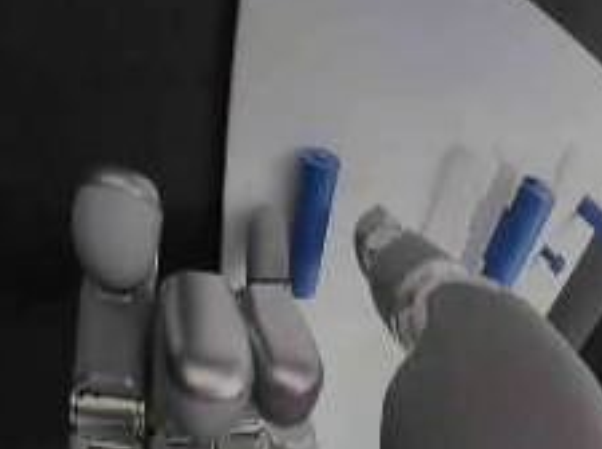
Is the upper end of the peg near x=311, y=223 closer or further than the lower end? closer
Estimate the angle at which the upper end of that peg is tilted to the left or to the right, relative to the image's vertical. 7 degrees to the right
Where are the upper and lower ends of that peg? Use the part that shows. x=320, y=149 and x=302, y=298
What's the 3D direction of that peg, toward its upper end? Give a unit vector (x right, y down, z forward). [0.11, -0.84, -0.53]
